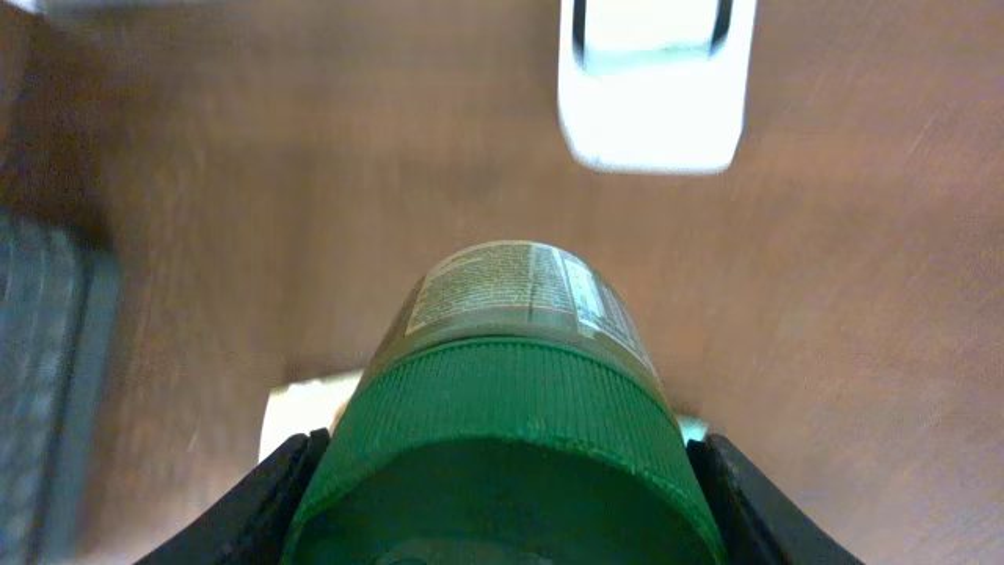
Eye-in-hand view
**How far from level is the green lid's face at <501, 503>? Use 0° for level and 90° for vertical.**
31°

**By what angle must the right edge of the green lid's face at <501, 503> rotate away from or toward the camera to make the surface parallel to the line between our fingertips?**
turn it 1° away from the camera

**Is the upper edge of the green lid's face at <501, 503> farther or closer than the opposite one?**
closer

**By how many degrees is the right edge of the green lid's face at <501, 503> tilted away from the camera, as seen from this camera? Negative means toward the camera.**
-1

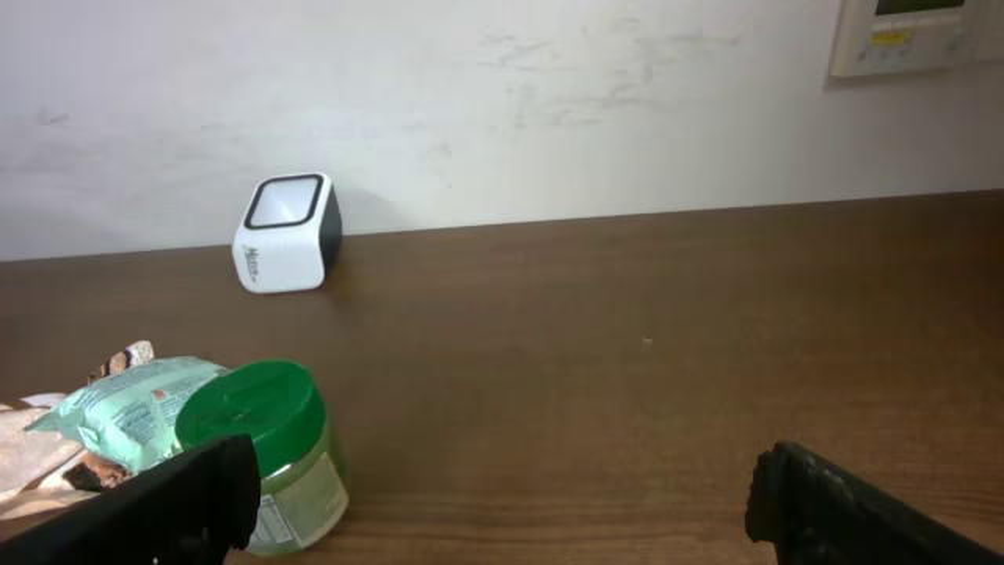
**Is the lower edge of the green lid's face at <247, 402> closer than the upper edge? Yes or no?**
yes

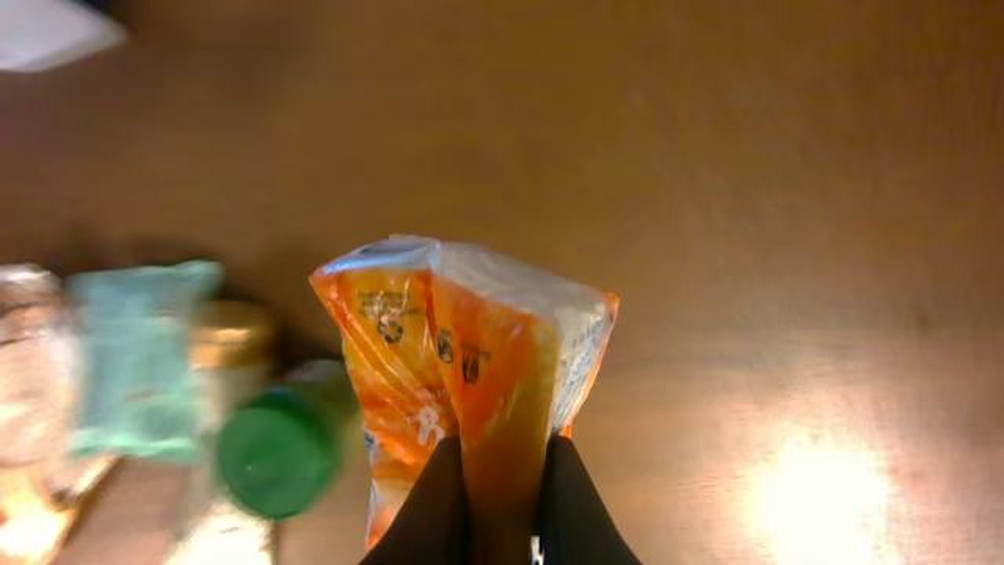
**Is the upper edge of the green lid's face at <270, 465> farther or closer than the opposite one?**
closer

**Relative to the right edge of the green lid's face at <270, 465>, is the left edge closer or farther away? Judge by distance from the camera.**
farther away

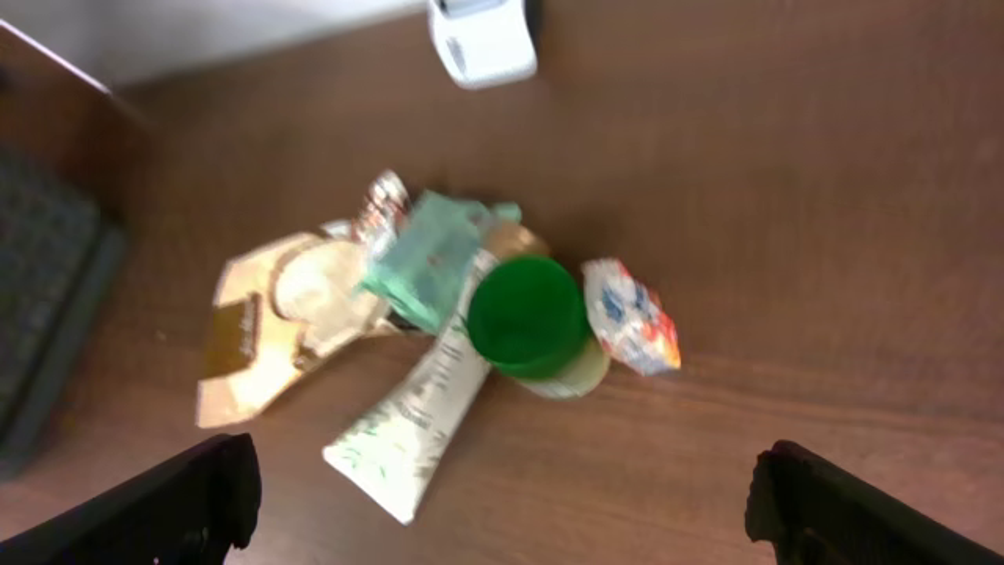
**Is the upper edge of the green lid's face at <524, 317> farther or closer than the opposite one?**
farther

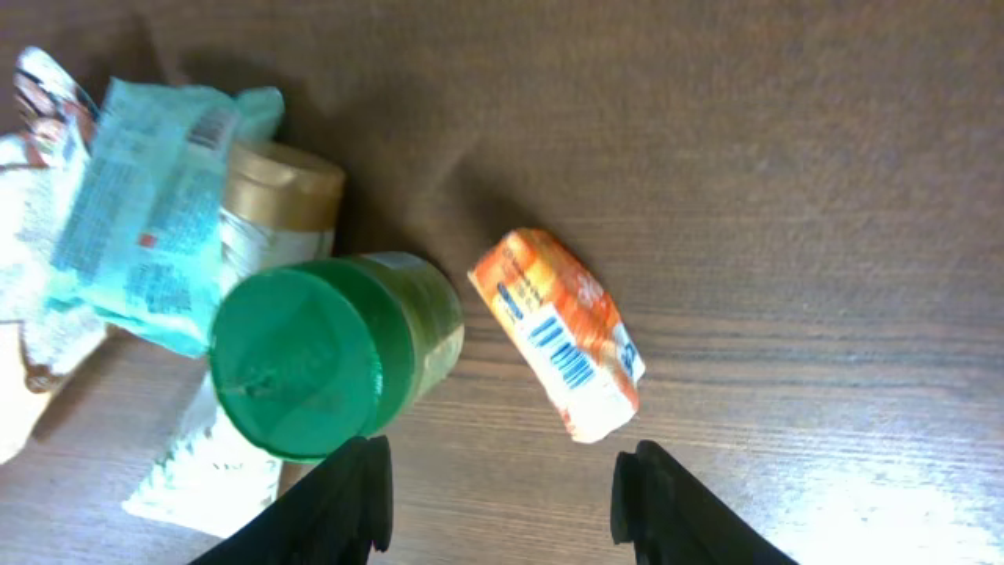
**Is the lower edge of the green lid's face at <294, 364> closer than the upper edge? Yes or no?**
no

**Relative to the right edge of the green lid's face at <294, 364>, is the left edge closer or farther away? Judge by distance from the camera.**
farther away

